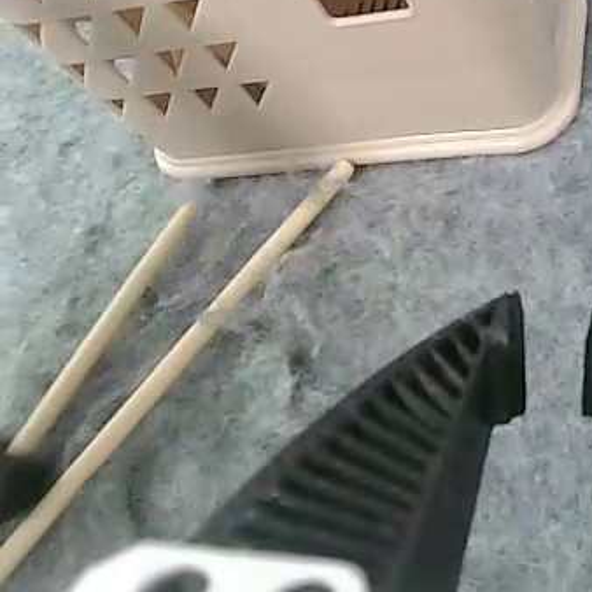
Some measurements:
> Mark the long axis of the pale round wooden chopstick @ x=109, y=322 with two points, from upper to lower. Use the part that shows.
x=192, y=204 and x=17, y=456
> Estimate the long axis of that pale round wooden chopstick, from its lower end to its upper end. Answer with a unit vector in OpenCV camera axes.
(0.47, -0.86, 0.20)
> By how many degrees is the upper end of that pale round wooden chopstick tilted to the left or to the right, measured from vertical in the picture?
right by 35 degrees
